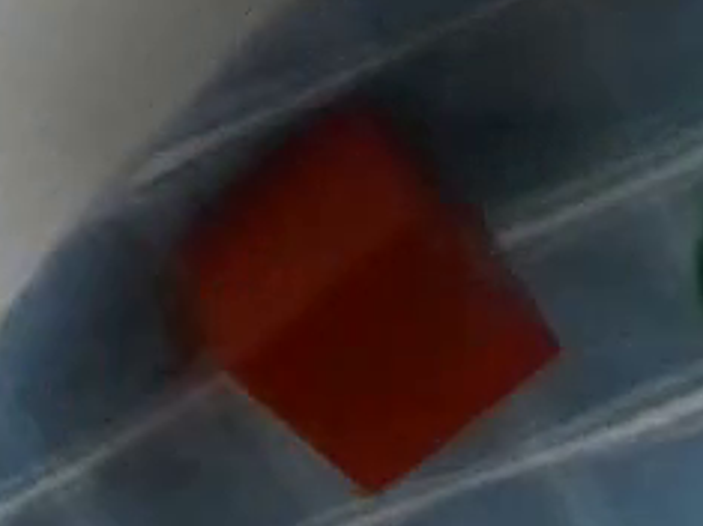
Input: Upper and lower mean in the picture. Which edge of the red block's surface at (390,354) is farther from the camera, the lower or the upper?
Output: lower
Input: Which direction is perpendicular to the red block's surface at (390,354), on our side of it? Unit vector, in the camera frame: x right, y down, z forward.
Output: x=0.19, y=0.50, z=-0.85
